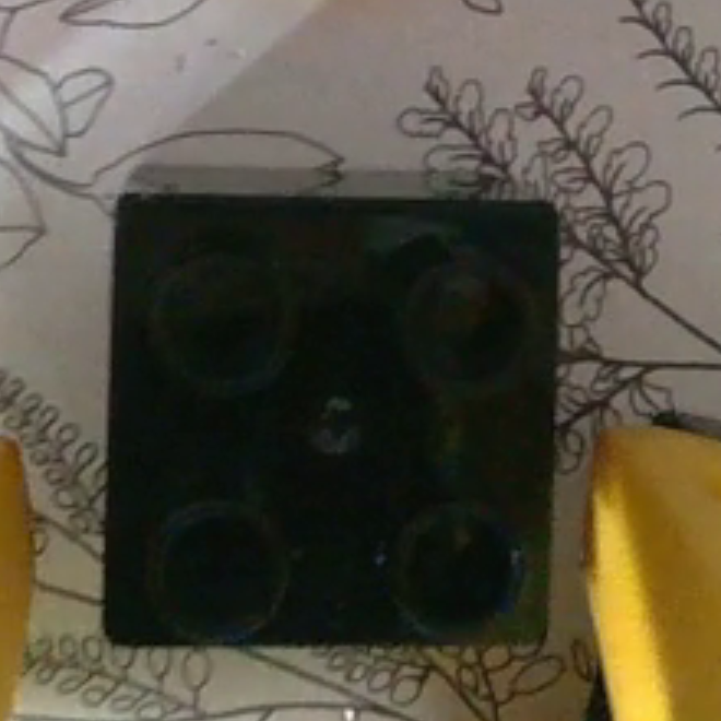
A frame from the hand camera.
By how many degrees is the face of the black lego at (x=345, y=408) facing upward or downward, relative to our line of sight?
17 degrees down
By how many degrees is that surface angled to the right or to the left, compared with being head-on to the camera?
7 degrees right
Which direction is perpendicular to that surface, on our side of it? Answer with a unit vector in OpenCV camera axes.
[0.12, 0.25, -0.96]
